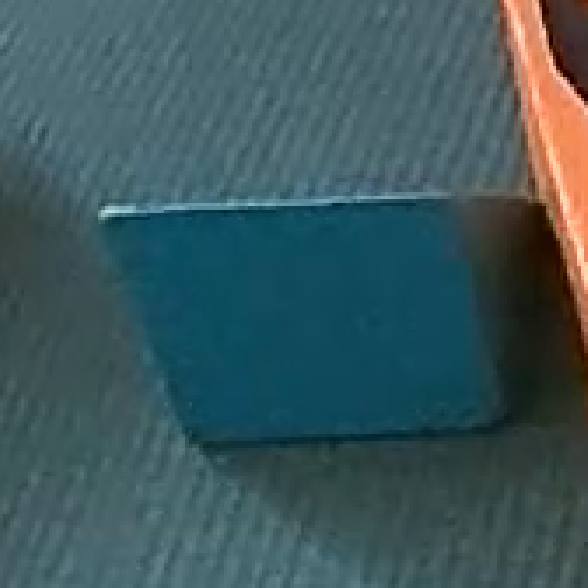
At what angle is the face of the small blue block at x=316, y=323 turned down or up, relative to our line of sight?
45 deg down
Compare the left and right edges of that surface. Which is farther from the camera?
left
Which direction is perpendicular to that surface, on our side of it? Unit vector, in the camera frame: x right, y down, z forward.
[-0.24, 0.68, -0.70]
